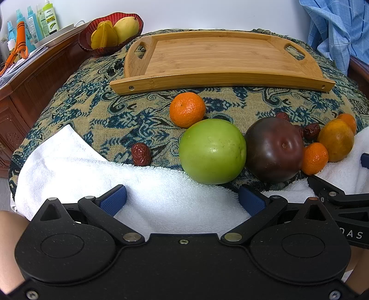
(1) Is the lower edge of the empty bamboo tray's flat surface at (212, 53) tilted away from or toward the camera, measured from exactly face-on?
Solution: Toward the camera.
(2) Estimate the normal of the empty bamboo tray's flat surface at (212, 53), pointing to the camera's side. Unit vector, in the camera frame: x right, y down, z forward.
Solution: (-0.08, -0.61, -0.79)
